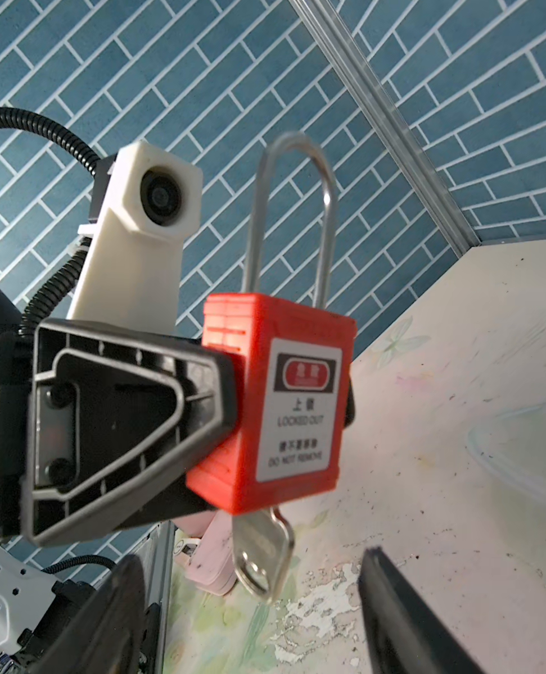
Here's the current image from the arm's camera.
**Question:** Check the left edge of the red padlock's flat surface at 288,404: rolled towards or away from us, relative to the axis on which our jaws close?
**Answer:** towards

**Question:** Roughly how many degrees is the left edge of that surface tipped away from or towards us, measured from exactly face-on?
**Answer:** 47° towards

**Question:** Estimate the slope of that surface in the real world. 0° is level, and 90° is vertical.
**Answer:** 73°

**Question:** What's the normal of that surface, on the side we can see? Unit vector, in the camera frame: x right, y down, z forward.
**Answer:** x=0.69, y=0.03, z=-0.72

